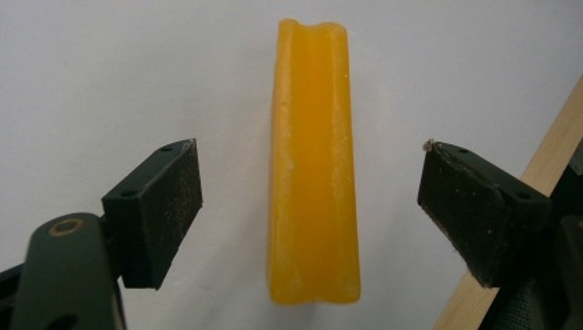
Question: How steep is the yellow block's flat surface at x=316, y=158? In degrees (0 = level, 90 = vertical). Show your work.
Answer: Normal (right, down, forward): (0.07, -0.26, -0.96)
Up: (0.10, -0.27, -0.96)
Result: 2°

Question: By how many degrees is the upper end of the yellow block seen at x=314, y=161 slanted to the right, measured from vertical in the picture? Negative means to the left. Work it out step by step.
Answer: Ends: upper x=313, y=18; lower x=315, y=303
Result: 0

